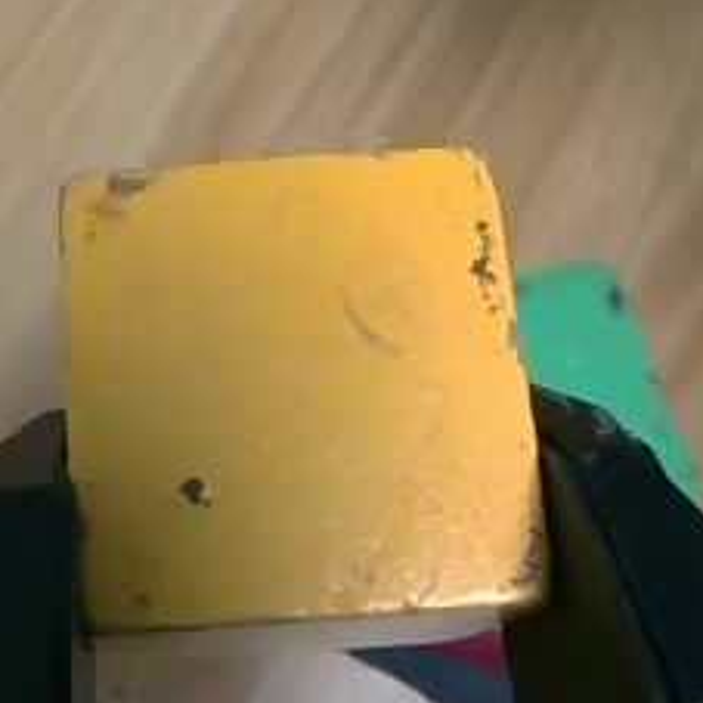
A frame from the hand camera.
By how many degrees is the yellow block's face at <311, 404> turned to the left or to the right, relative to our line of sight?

to the right by 5°

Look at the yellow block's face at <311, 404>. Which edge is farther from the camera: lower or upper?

the upper edge

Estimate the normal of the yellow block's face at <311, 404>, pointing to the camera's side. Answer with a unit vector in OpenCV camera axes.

(0.11, -0.27, -0.96)

